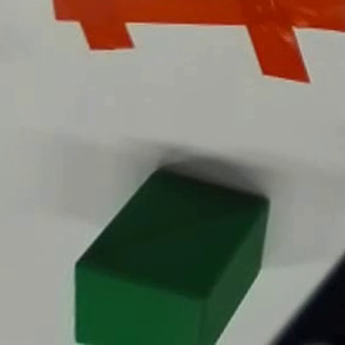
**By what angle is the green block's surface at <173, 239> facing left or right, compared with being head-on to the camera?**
2° left.

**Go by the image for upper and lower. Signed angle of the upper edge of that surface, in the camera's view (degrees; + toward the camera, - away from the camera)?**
-36

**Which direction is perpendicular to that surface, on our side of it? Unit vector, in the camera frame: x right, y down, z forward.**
(-0.02, -0.64, -0.77)

